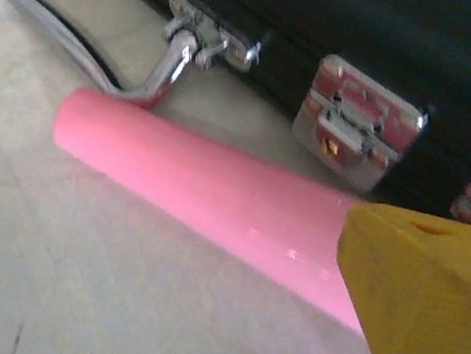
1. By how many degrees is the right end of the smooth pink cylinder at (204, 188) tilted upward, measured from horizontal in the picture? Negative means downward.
-29
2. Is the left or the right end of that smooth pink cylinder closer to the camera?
the right end
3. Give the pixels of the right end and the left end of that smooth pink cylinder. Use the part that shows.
(383, 286) and (59, 108)
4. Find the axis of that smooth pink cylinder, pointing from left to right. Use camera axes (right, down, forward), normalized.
[0.88, 0.43, -0.21]
